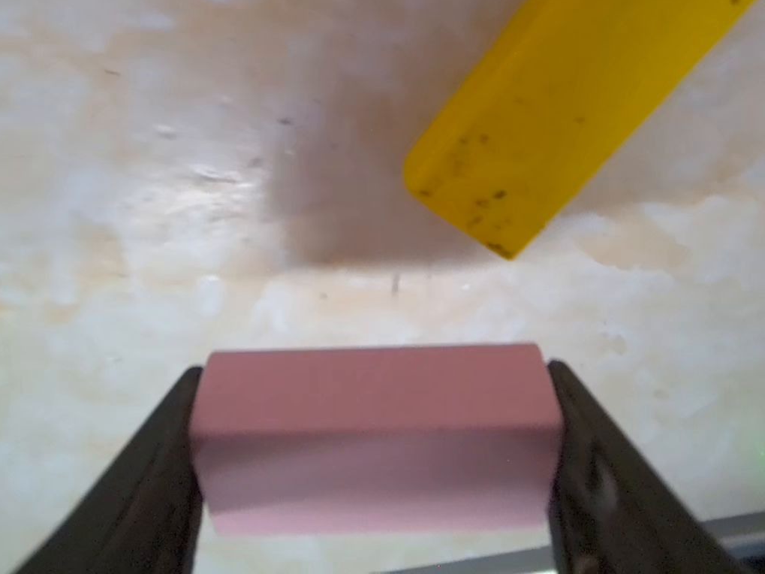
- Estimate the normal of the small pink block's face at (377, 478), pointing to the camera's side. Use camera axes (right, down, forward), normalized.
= [0.06, 0.61, -0.79]
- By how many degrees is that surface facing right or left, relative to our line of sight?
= right by 4°
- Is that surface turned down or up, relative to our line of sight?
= down
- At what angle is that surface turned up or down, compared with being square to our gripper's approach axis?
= up by 6°
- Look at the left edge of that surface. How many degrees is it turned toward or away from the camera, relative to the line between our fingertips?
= toward the camera by 1°
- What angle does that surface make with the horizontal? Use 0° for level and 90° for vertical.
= 1°
